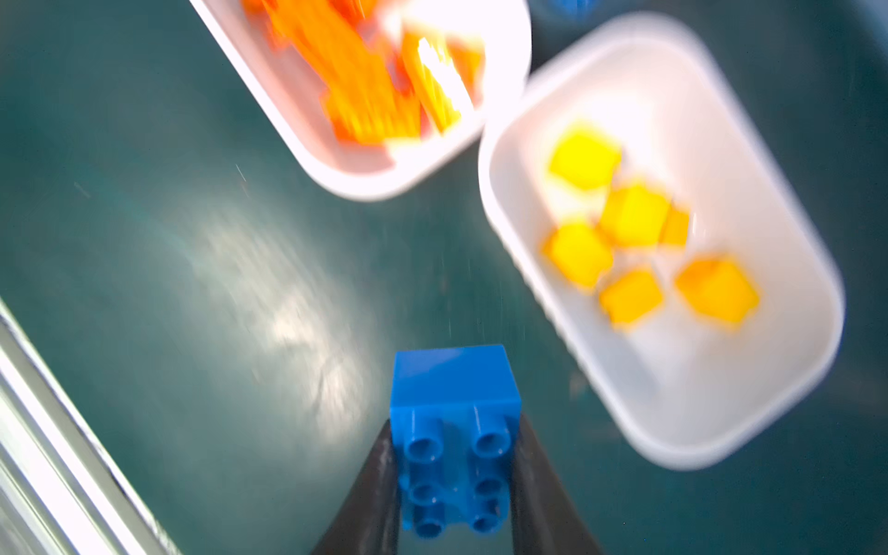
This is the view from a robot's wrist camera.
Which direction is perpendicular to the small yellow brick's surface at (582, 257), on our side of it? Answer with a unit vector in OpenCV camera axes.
x=0.03, y=0.07, z=-1.00

